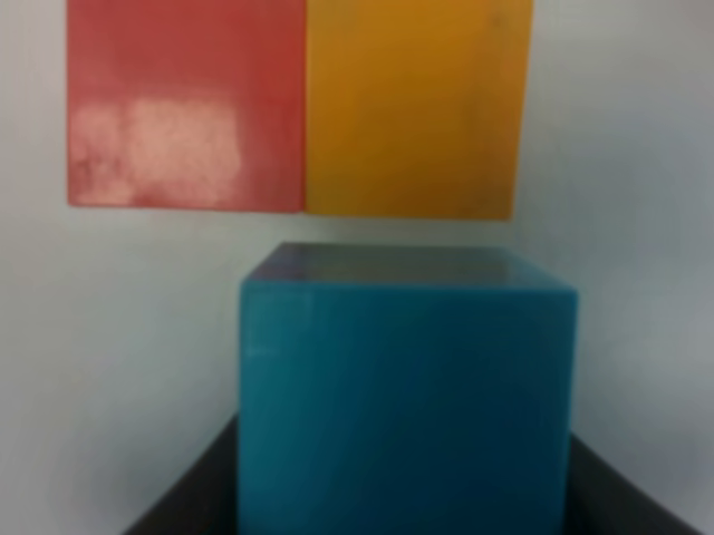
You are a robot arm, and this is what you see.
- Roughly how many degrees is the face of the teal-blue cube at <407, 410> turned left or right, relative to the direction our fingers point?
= 0°
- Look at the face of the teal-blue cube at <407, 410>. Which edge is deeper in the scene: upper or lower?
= lower
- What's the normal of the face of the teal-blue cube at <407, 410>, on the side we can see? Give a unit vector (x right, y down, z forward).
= x=0.03, y=0.20, z=-0.98
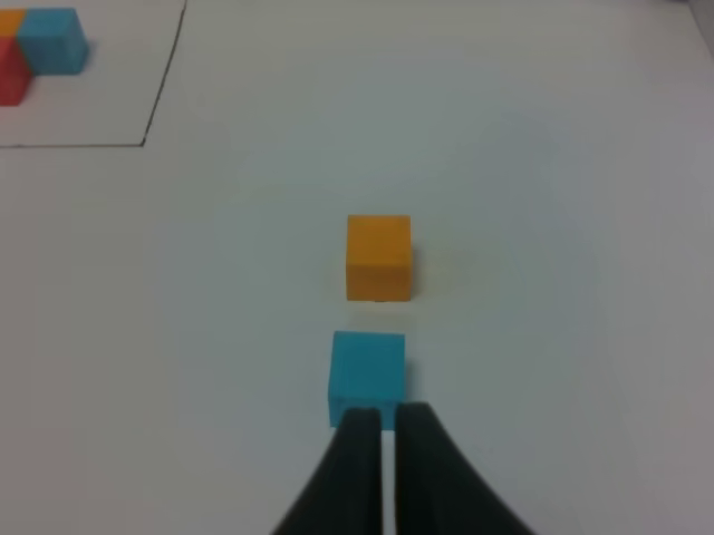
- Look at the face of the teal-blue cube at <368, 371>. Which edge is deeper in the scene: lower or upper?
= upper
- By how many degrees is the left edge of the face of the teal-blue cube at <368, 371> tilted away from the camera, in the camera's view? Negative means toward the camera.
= -2
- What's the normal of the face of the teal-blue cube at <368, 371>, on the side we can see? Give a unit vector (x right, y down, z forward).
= x=0.01, y=-0.60, z=-0.80
